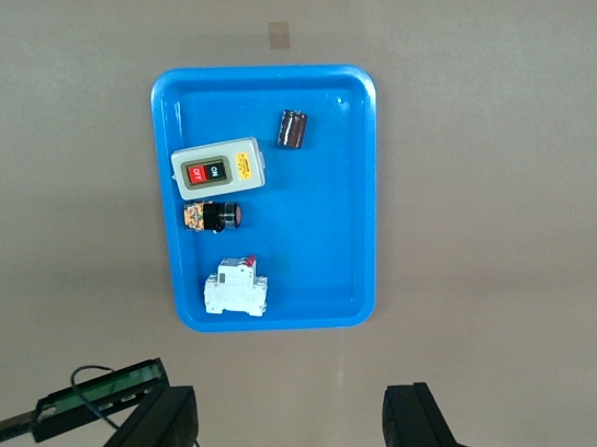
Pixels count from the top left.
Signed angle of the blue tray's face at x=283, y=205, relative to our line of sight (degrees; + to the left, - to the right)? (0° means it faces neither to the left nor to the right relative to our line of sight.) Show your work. Normal (right, down, forward): x=-0.01, y=0.21, z=-0.98
Result: 3
